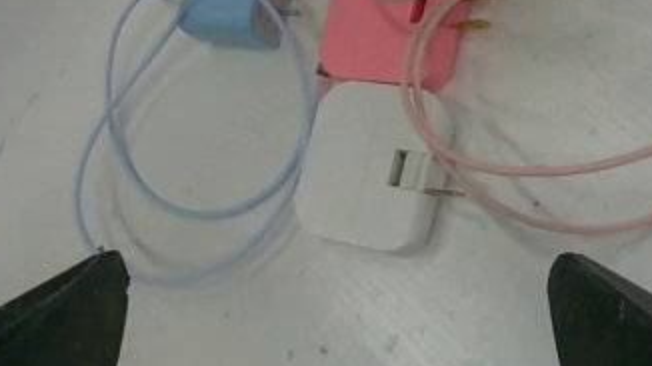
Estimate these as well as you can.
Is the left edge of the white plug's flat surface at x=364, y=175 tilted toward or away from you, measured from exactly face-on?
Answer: away from me
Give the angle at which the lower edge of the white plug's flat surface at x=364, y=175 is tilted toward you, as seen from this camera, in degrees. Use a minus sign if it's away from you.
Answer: 14
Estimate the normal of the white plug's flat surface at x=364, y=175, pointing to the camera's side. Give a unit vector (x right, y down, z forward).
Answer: [-0.45, -0.21, -0.87]
